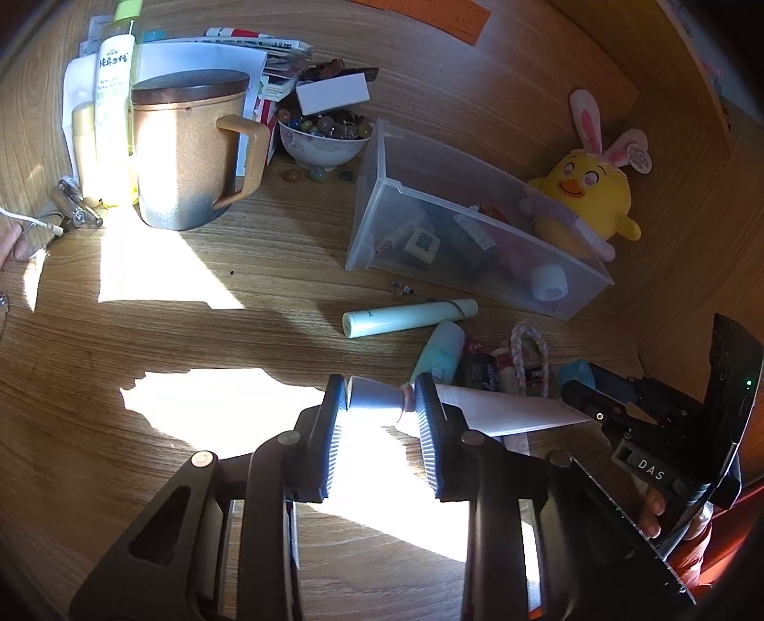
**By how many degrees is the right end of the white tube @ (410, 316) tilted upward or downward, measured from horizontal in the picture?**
up by 9 degrees

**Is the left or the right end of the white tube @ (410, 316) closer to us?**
left

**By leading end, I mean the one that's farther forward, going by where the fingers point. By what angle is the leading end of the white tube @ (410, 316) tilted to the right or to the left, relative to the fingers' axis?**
right by 61 degrees

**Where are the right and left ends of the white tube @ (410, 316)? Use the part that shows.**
(477, 306) and (342, 327)

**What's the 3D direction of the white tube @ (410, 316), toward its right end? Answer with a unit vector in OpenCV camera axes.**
(0.87, -0.11, 0.48)

